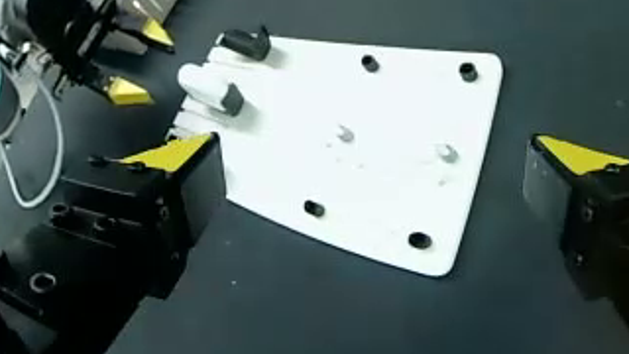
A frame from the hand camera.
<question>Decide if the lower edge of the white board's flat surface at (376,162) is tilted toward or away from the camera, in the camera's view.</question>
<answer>toward the camera</answer>
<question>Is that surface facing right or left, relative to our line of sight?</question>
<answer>left</answer>
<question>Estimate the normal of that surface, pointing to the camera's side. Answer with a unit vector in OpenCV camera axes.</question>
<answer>x=-0.50, y=-0.28, z=-0.82</answer>
